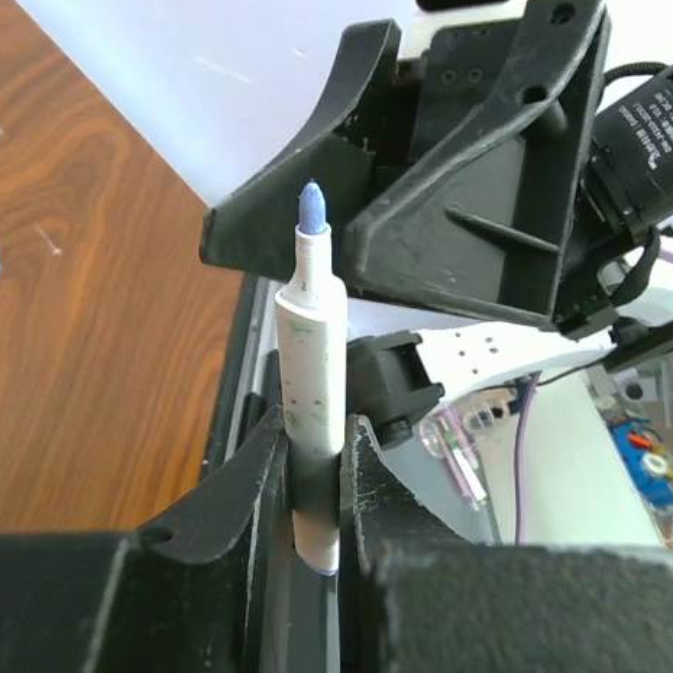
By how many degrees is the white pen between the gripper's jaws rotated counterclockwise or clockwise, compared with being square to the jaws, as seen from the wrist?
clockwise by 2 degrees
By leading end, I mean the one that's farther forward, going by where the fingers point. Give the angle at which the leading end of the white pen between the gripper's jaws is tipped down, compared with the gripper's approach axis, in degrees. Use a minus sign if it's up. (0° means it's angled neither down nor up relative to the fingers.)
-75
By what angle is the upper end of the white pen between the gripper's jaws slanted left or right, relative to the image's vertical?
0 degrees
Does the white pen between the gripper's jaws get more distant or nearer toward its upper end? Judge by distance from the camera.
nearer
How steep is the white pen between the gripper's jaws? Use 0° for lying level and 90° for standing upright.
38 degrees
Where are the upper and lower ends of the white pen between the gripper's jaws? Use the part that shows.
(314, 181) and (313, 574)
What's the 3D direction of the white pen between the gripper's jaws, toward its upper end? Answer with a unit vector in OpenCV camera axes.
[0.03, -0.83, -0.56]
